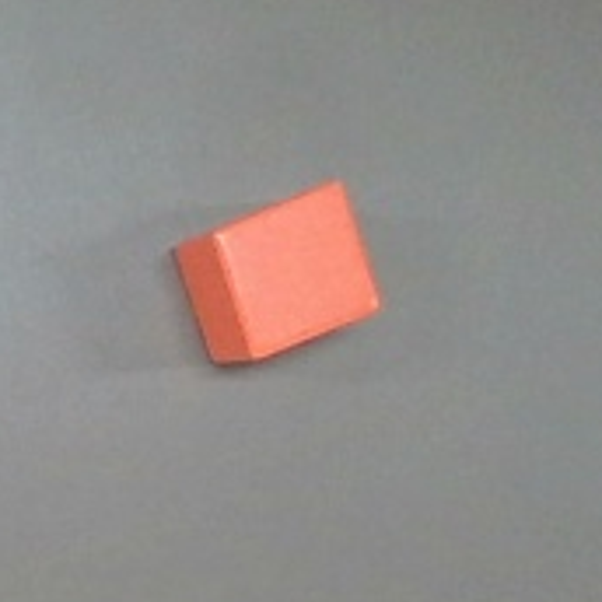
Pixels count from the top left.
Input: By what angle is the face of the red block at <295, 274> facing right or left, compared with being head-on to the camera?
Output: 24° right
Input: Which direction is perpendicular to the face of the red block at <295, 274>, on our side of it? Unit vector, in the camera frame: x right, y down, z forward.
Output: (0.41, -0.04, -0.91)
